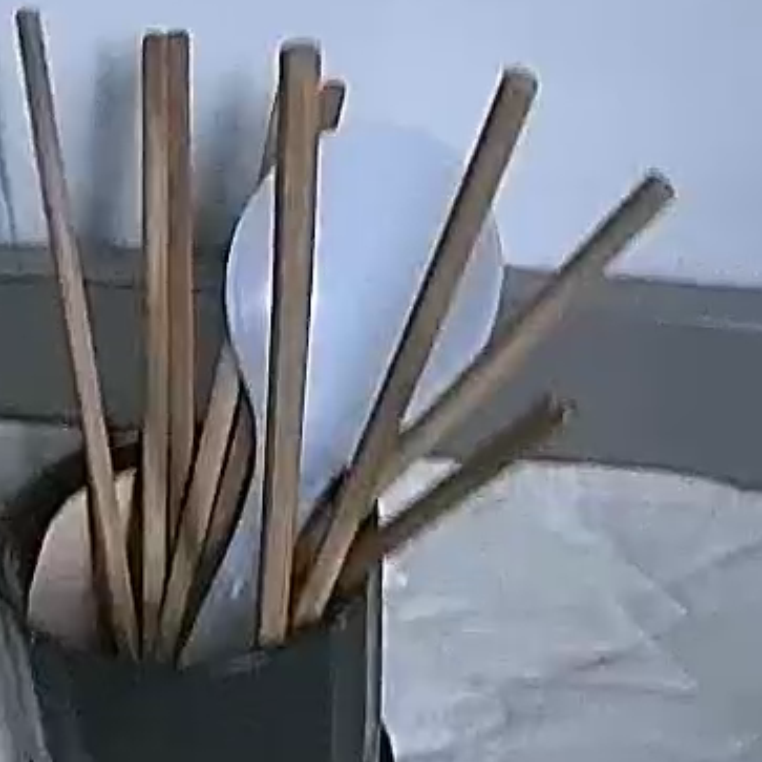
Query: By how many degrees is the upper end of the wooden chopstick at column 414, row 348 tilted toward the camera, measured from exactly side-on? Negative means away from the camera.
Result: 32
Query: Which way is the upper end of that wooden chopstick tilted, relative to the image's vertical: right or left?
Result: Right
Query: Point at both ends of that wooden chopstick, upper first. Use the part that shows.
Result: column 523, row 69 and column 298, row 625
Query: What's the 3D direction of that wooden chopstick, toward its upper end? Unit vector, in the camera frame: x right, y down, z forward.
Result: [0.32, -0.79, -0.53]
